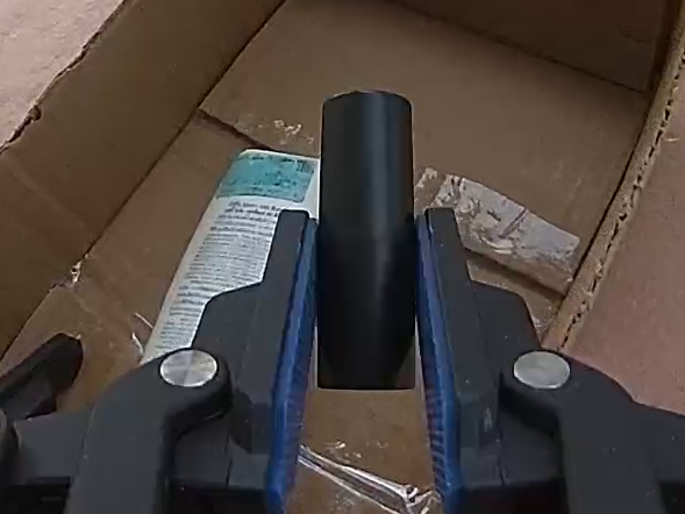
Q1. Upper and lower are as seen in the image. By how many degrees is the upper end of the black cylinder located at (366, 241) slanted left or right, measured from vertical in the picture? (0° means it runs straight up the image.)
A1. Left by 1 deg

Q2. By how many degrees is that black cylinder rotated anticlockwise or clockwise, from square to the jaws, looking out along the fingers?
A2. Anticlockwise by 1 deg

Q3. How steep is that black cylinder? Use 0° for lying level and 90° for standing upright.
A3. 16 deg

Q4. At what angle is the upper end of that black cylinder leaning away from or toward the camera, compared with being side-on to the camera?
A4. Away from the camera by 6 deg

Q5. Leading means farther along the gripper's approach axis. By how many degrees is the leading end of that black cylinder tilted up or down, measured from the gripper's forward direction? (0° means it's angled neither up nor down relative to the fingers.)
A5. Up by 54 deg

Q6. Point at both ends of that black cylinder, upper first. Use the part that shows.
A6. (364, 92) and (367, 388)

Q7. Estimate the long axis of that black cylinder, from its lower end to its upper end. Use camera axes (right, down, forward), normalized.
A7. (0.00, -1.00, 0.08)

